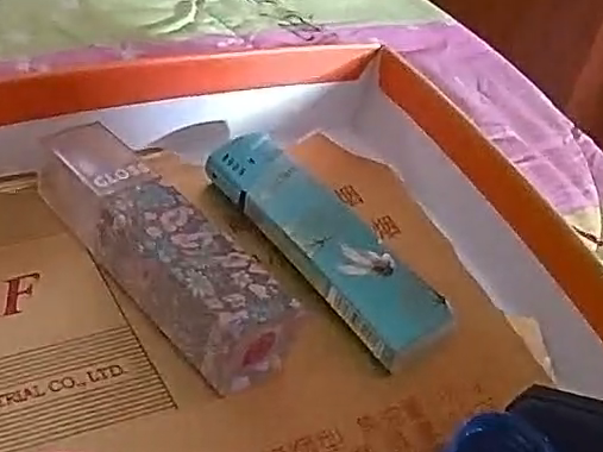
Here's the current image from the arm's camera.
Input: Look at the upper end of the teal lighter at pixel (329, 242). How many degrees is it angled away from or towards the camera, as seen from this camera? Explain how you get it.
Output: Ends: upper (224, 139); lower (429, 350)
Axis, lower to upper (right, down, forward): (-0.61, -0.62, 0.49)
Result: 28 deg away from the camera
